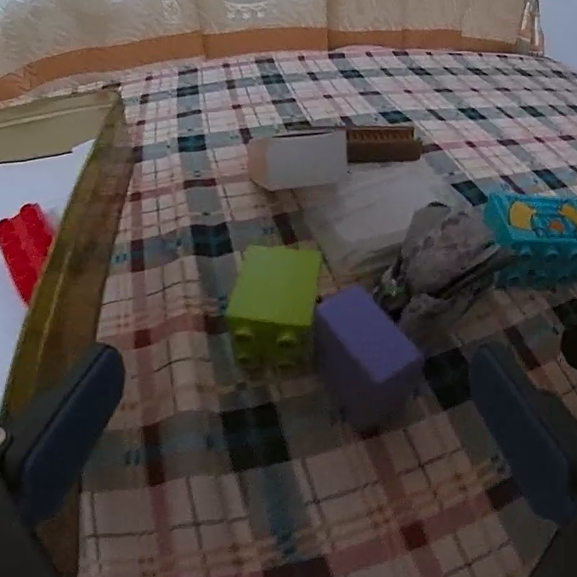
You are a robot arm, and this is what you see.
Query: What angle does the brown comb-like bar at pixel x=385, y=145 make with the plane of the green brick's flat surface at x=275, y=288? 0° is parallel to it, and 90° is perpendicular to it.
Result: 2 degrees
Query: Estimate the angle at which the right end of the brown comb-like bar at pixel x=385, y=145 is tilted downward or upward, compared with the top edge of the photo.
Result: down by 1 degree
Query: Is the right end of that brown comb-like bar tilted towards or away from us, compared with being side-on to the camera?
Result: away
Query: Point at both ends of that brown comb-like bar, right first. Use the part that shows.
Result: x=425, y=146 and x=346, y=144
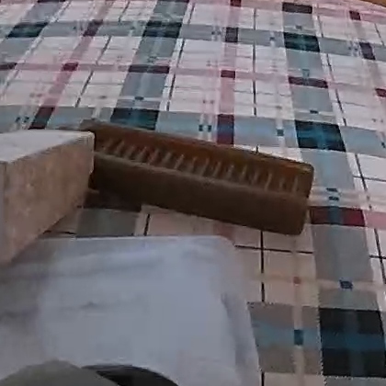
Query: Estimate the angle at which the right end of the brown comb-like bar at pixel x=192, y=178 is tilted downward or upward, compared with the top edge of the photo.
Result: down by 13 degrees
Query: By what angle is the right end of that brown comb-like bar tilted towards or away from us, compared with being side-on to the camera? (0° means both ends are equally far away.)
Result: towards by 14 degrees
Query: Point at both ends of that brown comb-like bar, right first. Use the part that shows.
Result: x=309, y=206 and x=74, y=153
